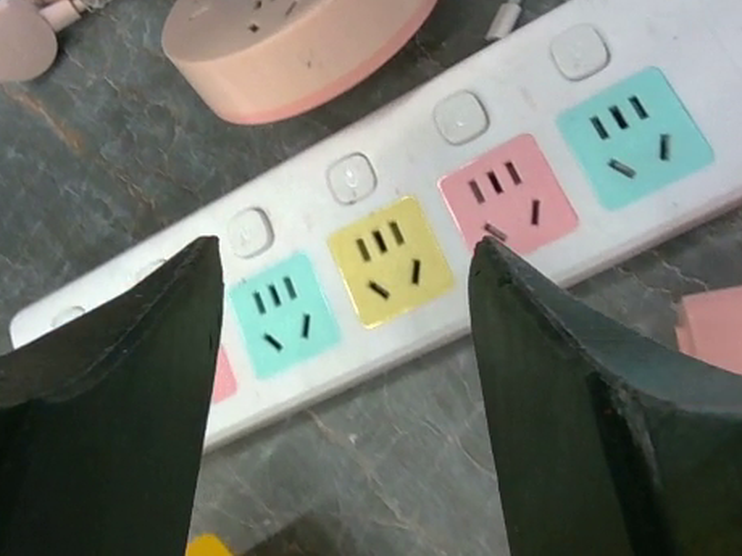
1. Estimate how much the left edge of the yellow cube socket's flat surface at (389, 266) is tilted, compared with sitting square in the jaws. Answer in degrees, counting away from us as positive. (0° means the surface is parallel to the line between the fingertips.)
20
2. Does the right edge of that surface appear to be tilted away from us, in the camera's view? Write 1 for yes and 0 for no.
0
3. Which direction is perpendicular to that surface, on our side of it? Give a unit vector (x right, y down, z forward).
[-0.32, -0.05, -0.95]
